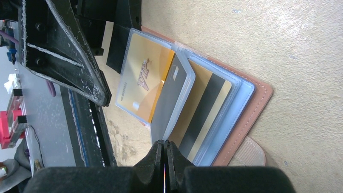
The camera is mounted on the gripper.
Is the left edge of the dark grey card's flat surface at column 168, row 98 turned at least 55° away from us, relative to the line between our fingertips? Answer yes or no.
yes
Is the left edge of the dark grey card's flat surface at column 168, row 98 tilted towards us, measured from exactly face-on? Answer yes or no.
no
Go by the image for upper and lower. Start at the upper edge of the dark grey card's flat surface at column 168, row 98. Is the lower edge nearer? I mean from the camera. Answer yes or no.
yes
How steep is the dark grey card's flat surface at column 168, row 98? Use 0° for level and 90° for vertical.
29°
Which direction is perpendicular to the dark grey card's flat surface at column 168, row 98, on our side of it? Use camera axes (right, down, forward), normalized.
x=-0.91, y=-0.19, z=-0.37
